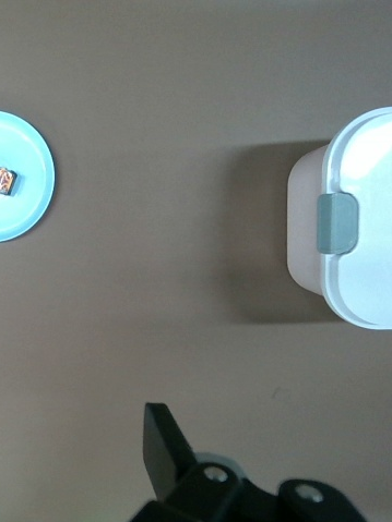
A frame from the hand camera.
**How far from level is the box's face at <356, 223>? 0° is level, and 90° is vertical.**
2 degrees

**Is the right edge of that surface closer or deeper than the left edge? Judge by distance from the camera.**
Deeper

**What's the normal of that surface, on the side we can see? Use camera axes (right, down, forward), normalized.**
(0.31, 0.10, -0.95)

